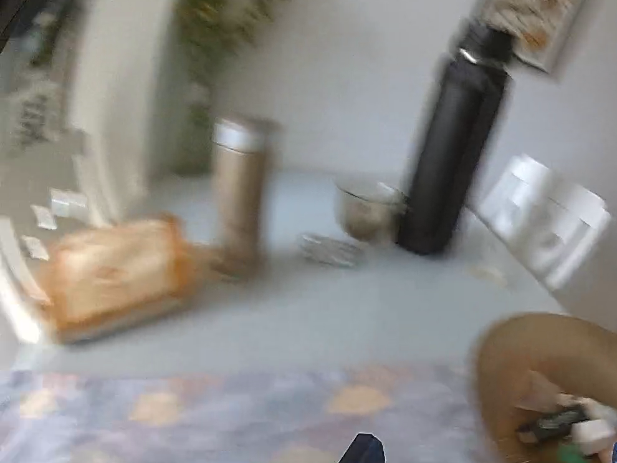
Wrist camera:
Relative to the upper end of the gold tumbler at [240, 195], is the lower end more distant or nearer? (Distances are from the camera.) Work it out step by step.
Ends: lower [236, 275]; upper [251, 117]
Axis, upper to lower (right, down, forward): (-0.11, 0.91, 0.39)
Result: More distant.
